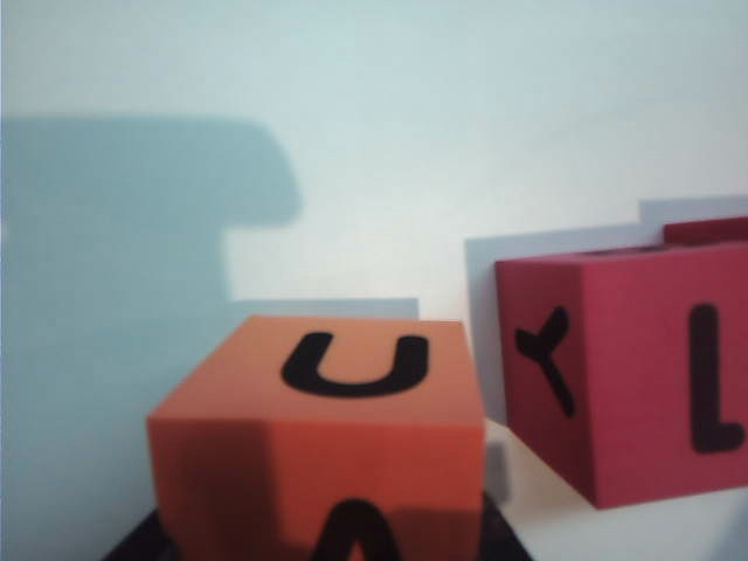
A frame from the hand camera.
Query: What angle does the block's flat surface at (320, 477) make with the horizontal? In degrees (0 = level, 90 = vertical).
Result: 9 degrees.
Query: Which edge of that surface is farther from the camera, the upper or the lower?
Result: Lower.
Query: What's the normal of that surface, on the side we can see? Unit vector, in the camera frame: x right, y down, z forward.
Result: x=-0.03, y=0.15, z=-0.99
